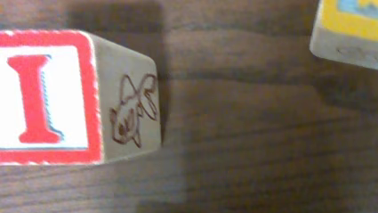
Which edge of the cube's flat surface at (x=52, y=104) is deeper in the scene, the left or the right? the left edge
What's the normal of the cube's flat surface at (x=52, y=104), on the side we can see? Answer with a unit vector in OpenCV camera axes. x=-0.34, y=-0.01, z=-0.94
